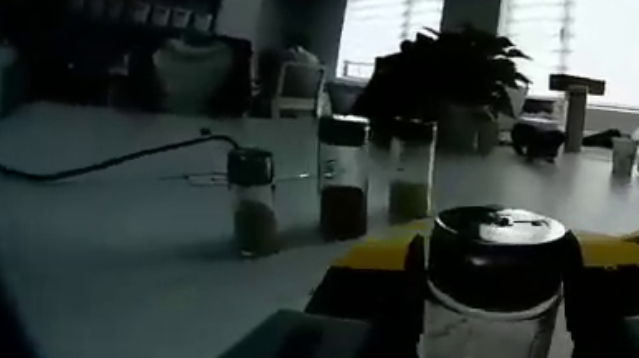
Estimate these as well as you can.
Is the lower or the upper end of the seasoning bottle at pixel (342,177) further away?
the lower end
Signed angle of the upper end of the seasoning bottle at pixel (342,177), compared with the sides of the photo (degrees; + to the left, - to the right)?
-1
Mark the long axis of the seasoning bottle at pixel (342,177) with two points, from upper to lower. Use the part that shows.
(345,115) and (343,239)
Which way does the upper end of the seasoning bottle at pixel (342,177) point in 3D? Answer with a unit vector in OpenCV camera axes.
[0.03, -0.96, -0.28]
